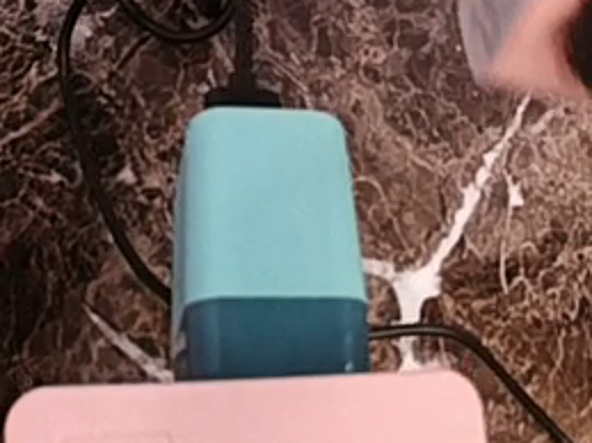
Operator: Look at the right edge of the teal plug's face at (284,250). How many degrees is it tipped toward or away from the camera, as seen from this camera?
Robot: 13 deg away from the camera
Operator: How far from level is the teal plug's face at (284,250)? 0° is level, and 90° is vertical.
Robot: 7 deg
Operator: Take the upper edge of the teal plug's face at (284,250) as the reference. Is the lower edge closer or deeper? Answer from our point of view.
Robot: closer
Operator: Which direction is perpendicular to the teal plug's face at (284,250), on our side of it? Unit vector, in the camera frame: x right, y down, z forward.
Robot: (0.22, -0.44, -0.87)
